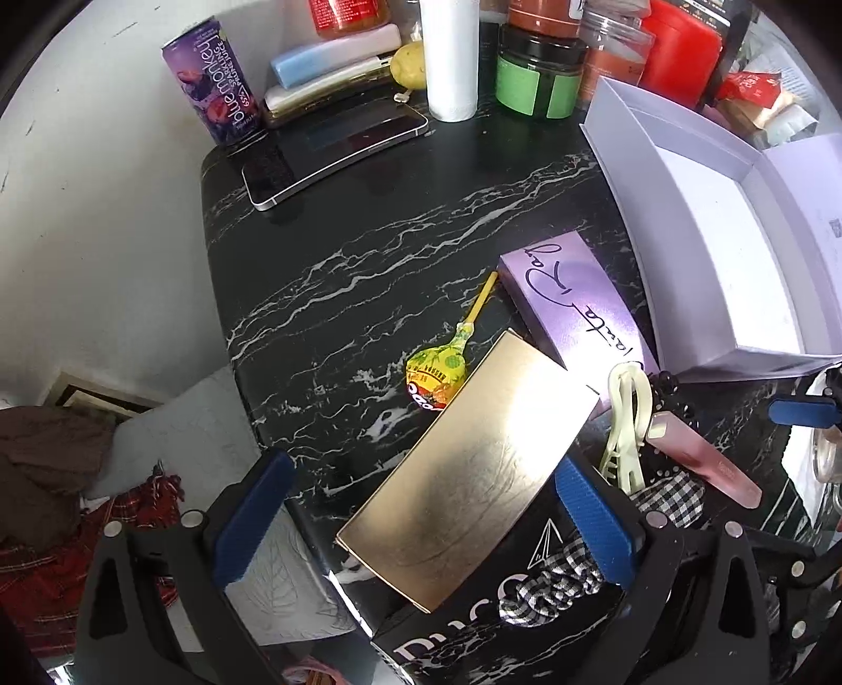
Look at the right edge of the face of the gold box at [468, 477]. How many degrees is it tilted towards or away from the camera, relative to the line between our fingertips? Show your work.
Normal (right, down, forward): x=-0.09, y=-0.35, z=-0.93
Line between the fingertips: x=1.00, y=0.01, z=0.02
Result: 6 degrees towards
